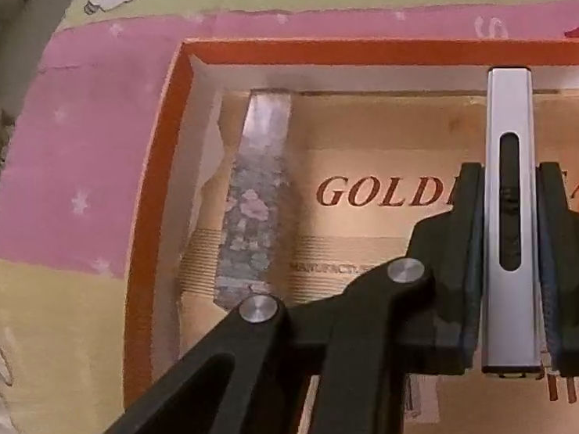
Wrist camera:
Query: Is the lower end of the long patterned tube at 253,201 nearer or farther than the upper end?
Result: Nearer
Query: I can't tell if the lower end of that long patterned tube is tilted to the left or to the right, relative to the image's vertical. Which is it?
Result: Left
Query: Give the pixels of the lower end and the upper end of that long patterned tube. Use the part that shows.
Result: 241,312 and 275,90
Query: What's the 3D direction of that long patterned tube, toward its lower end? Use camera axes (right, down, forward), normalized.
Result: [-0.13, 0.91, -0.39]
